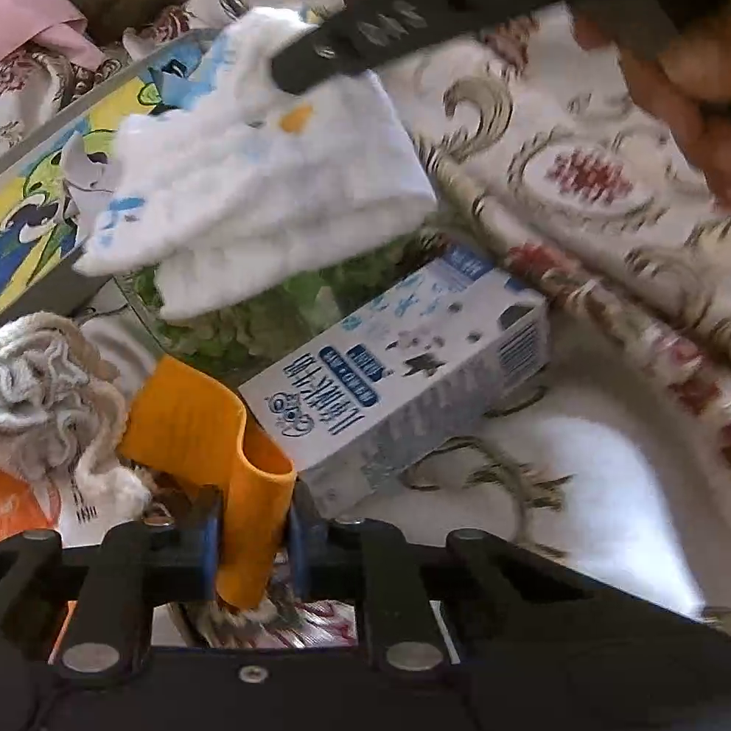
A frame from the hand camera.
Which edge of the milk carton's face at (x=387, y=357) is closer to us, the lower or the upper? Lower
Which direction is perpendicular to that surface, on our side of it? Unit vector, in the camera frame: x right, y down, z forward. (-0.23, -0.63, -0.74)
